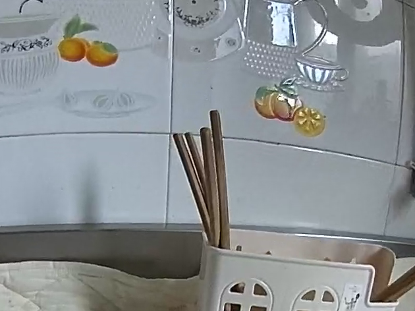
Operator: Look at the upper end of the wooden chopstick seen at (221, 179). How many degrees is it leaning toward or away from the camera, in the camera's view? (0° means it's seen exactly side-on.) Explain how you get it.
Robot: Ends: upper (214, 110); lower (226, 248)
Axis, lower to upper (right, down, forward): (-0.08, -0.99, -0.11)
Result: Toward by 10 degrees.
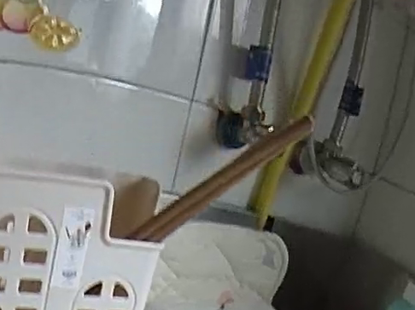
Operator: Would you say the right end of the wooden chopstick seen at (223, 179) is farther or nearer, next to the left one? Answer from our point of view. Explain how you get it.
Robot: Ends: right (311, 119); left (136, 245)
Axis, left to right (right, down, forward): (0.76, -0.62, -0.20)
Result: Nearer.
